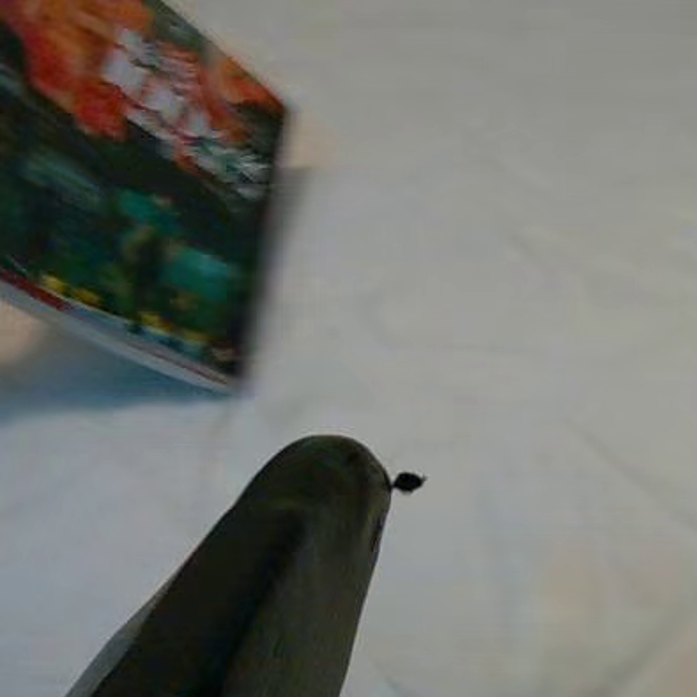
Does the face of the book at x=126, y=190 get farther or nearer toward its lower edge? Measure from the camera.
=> Nearer.
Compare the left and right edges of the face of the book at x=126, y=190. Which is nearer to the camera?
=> Left.
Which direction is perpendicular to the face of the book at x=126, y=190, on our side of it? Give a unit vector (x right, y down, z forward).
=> [0.65, -0.32, -0.69]
